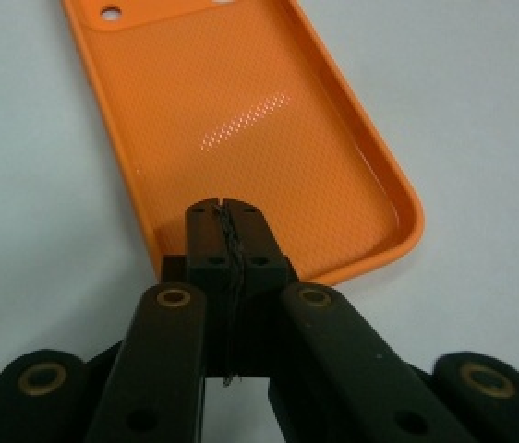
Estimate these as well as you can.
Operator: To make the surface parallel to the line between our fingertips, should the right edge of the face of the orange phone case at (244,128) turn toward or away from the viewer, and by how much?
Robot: Turn it 1° away from the viewer
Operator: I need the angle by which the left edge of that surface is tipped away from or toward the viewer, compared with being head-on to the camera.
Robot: 8° toward
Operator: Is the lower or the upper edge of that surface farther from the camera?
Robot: Upper
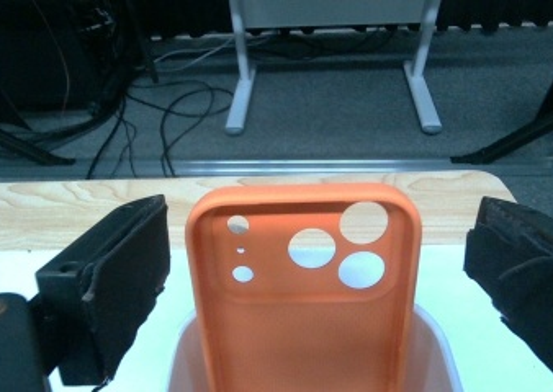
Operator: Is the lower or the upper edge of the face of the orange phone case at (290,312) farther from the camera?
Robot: Lower
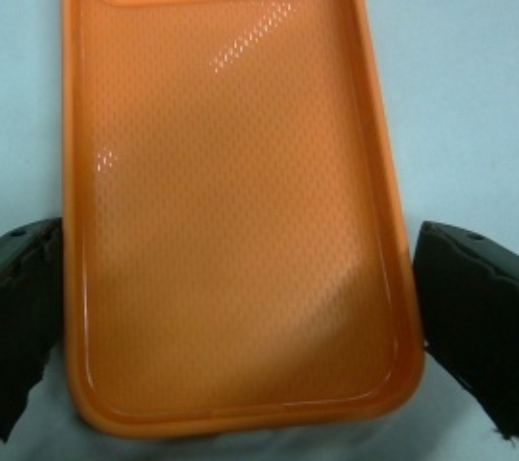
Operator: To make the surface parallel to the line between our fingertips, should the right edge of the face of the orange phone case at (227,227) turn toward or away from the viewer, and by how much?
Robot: Turn it 1° away from the viewer
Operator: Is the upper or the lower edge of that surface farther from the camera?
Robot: Upper
